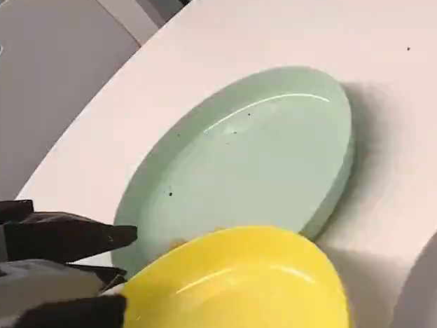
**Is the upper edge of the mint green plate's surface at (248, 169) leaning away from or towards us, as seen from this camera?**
away

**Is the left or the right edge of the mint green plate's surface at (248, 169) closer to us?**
right

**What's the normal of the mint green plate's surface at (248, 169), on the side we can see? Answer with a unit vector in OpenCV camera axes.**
x=-0.58, y=-0.65, z=-0.50

